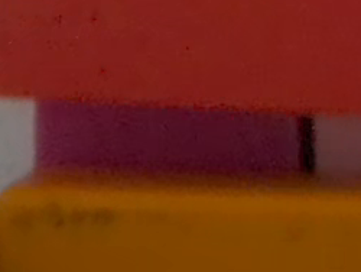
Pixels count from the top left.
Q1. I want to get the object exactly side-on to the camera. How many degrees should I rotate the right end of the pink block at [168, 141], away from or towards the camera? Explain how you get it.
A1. Ends: right [300, 146]; left [32, 136]
Axis, left to right (right, down, forward): x=0.99, y=0.06, z=-0.12
Result: Turn it 8 deg away from the camera.

